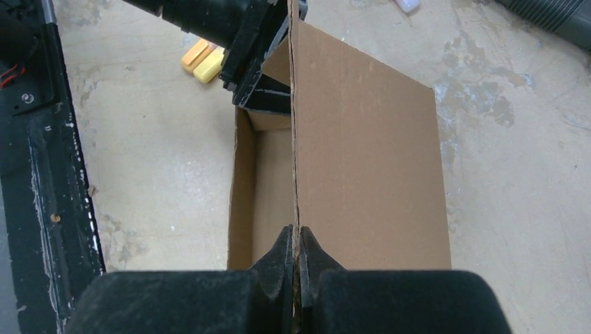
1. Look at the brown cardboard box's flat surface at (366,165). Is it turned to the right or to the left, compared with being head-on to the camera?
To the right.
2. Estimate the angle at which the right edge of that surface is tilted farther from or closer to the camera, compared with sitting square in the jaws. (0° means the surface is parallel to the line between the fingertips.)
42 degrees farther from the camera.
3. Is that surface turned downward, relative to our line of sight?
No.
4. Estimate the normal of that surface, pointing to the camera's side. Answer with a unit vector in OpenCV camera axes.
x=0.66, y=-0.16, z=-0.73
